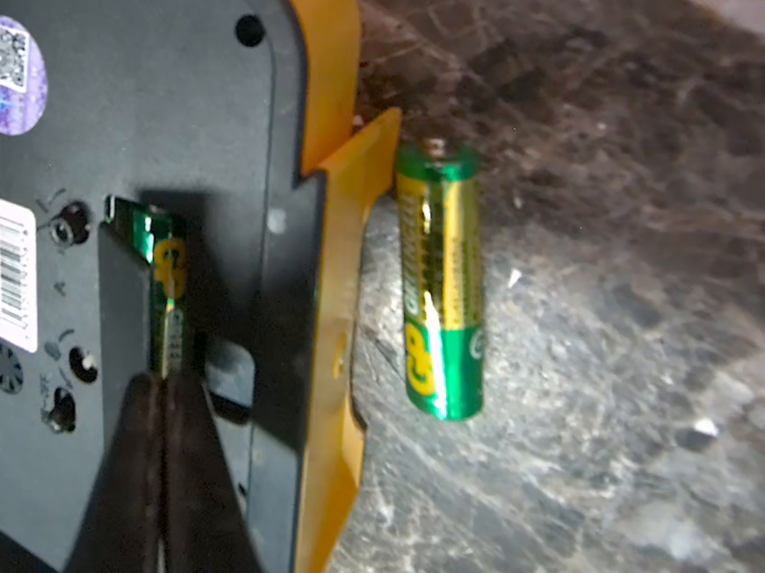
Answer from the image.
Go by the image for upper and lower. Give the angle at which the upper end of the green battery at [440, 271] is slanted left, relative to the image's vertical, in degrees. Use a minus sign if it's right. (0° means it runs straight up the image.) 3
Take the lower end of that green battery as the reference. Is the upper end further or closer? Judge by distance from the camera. Closer
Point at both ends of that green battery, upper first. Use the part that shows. [434, 139] and [447, 420]
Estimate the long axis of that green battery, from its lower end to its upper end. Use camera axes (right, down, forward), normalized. x=-0.01, y=-0.89, z=-0.46
